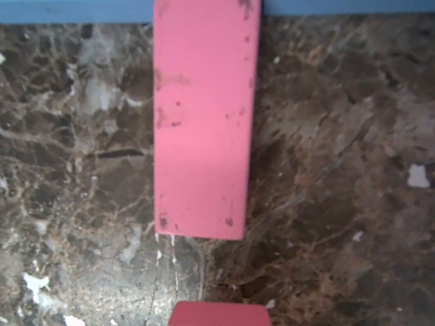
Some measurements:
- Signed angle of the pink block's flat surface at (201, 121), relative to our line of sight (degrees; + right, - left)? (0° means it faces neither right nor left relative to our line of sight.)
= -11
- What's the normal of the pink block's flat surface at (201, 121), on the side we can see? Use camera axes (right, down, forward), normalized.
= x=-0.14, y=-0.04, z=-0.99
